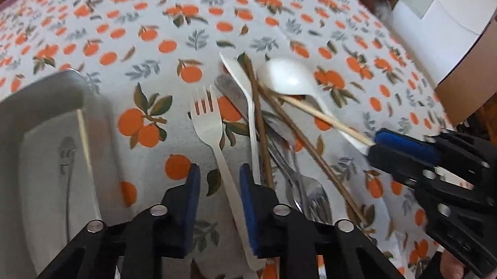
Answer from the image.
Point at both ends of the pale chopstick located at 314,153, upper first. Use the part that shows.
257,85 and 365,224
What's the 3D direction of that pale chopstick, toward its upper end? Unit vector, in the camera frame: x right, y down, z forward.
(-0.60, -0.78, 0.18)
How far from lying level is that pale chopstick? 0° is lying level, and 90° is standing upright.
1°
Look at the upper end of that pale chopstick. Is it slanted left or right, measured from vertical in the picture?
Left
